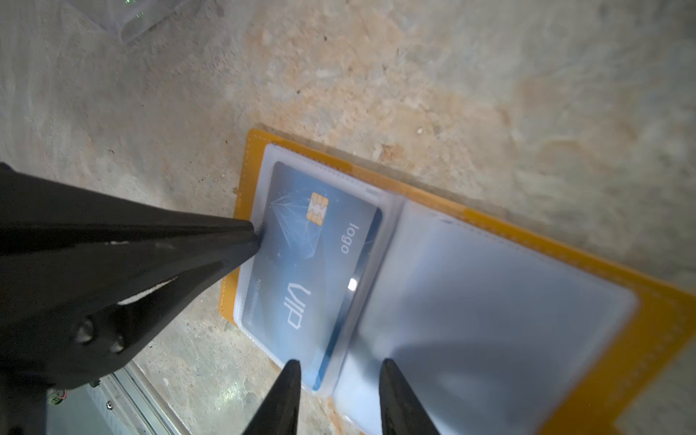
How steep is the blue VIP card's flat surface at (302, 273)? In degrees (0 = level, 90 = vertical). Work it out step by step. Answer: Normal (right, down, forward): x=-0.45, y=0.08, z=-0.89
Up: x=-0.44, y=0.12, z=-0.89
Result: 2 deg
